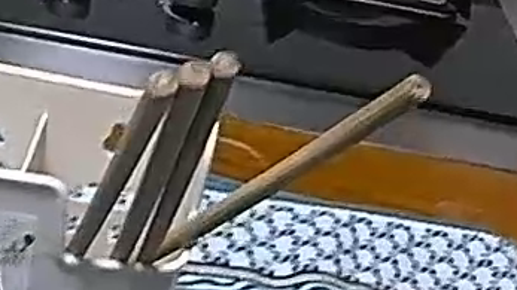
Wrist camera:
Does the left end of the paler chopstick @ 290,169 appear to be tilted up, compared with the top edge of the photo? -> no
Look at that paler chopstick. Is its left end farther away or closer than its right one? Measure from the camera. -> farther away
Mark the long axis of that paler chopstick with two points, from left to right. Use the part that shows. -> 148,254 and 426,78
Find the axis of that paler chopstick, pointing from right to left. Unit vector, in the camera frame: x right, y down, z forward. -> [-0.61, 0.41, 0.68]
